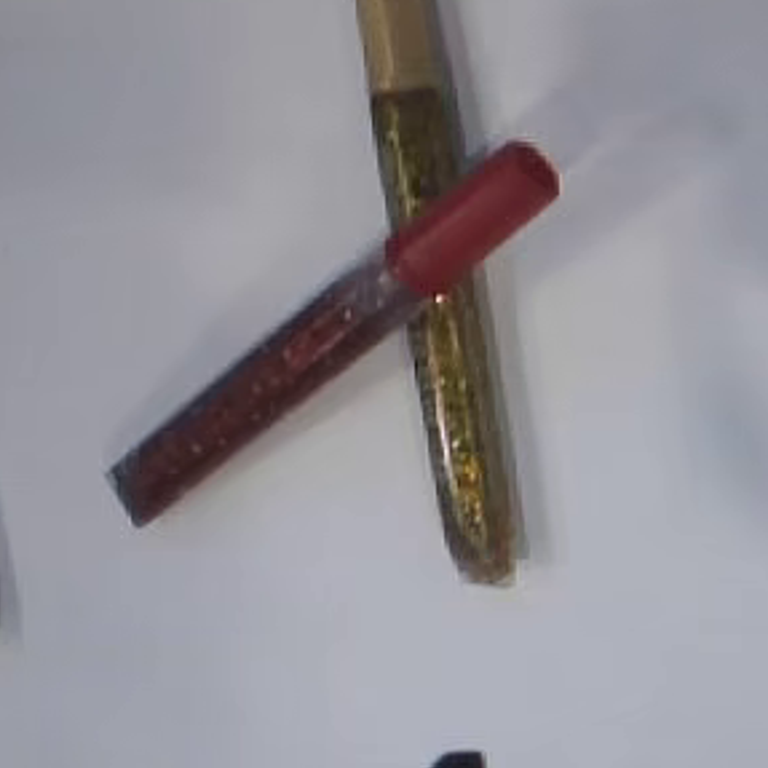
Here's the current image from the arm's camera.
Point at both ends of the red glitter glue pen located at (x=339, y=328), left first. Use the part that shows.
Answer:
(x=116, y=504) and (x=548, y=162)
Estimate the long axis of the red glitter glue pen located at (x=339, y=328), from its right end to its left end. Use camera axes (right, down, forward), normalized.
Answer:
(-0.62, 0.48, 0.62)
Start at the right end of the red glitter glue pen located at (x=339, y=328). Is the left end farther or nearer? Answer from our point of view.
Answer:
farther
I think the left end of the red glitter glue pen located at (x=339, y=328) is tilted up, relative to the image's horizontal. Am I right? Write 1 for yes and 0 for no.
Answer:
0
